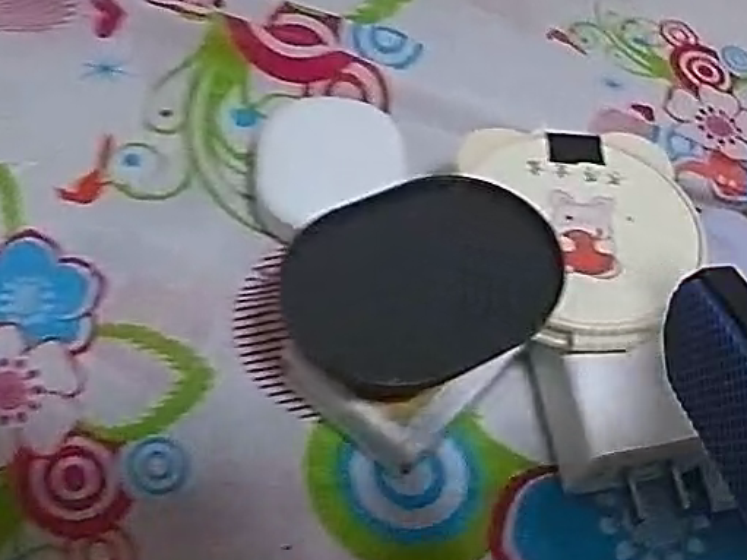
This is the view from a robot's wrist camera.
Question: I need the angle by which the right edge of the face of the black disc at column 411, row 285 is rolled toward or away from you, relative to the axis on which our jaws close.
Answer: Away by 2 degrees.

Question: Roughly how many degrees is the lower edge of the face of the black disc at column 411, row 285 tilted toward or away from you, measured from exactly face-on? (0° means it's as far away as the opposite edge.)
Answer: Toward by 34 degrees.

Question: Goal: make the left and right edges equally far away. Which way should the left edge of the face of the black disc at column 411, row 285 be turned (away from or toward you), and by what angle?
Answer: Turn it away from me by 10 degrees.

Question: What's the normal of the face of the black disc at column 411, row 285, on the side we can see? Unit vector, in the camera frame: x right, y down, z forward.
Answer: x=0.12, y=-0.55, z=-0.83

